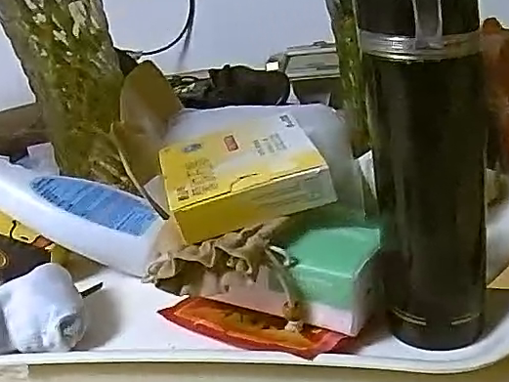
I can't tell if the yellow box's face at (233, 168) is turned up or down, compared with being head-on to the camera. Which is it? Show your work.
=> Normal (right, down, forward): (-0.25, -0.86, -0.45)
Result: Up.
